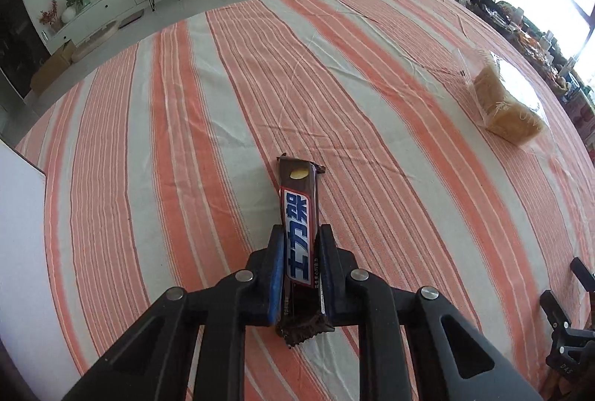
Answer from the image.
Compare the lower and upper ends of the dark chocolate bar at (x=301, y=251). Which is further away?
the upper end
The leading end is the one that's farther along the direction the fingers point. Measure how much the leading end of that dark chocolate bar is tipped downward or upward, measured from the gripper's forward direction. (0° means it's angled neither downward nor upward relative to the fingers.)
47 deg upward
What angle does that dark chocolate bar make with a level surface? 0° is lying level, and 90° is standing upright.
3 deg
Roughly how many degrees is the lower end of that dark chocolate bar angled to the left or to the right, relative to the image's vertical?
2 deg to the right
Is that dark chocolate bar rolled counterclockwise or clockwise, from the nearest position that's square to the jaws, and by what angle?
2 deg counterclockwise
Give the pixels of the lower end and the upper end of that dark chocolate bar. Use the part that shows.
(x=304, y=346) and (x=298, y=154)
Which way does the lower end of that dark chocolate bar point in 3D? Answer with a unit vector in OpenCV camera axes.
x=0.02, y=0.93, z=-0.36
